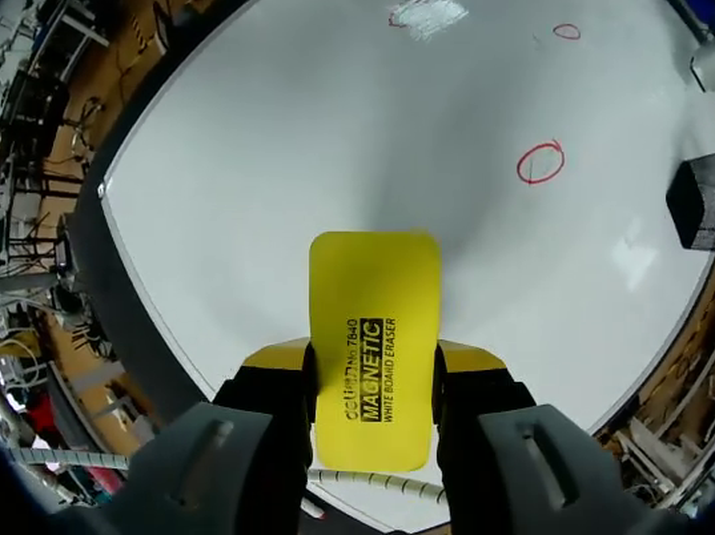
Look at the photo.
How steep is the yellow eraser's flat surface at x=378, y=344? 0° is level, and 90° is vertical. 11 degrees
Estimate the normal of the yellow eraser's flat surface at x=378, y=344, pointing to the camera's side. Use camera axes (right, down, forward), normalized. (-0.05, -0.01, -1.00)
